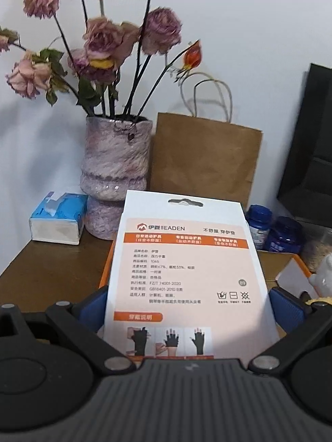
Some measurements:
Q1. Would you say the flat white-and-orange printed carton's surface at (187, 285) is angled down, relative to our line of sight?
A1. No

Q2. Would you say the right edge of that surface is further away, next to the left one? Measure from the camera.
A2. Yes

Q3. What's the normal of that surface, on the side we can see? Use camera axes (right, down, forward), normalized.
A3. [0.10, -0.73, -0.68]

